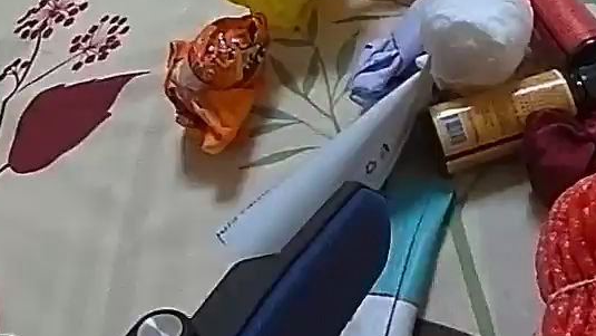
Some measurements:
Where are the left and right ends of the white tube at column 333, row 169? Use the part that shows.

column 230, row 253 and column 439, row 85

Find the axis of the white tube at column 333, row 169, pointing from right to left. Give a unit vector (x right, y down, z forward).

x=-0.79, y=0.61, z=-0.10

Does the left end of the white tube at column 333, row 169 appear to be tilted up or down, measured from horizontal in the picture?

Down

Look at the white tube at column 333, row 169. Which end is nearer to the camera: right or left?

The left end

